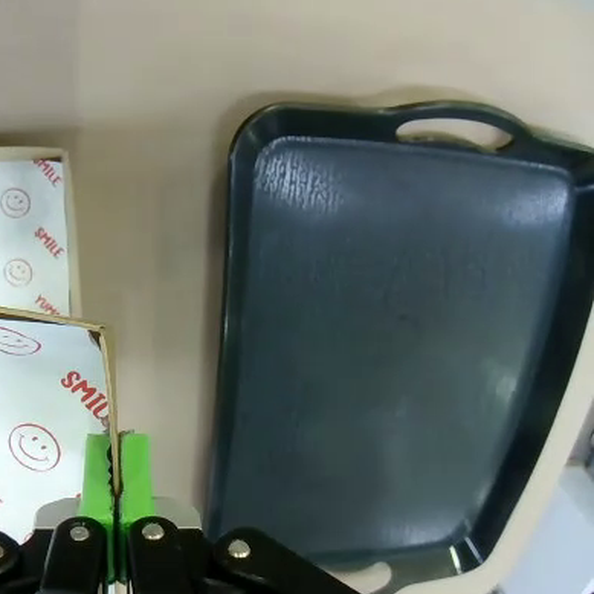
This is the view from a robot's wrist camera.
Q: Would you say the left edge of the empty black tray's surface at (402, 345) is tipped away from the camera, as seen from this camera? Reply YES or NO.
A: NO
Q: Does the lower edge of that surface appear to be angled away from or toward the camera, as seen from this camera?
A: away
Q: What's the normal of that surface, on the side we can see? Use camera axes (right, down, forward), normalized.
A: x=0.26, y=0.38, z=-0.89
